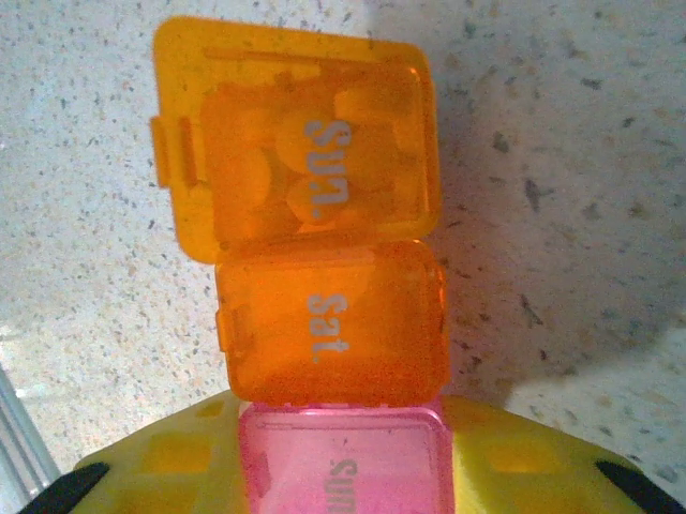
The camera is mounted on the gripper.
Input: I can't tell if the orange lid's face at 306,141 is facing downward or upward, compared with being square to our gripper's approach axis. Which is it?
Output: Upward
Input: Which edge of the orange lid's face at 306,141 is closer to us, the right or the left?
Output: The right edge
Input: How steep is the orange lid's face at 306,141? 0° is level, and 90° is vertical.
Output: 28 degrees
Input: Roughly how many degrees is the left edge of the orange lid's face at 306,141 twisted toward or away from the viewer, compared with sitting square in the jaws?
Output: Away from the viewer by 5 degrees
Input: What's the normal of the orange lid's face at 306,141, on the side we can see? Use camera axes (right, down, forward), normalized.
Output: x=-0.10, y=0.13, z=-0.99
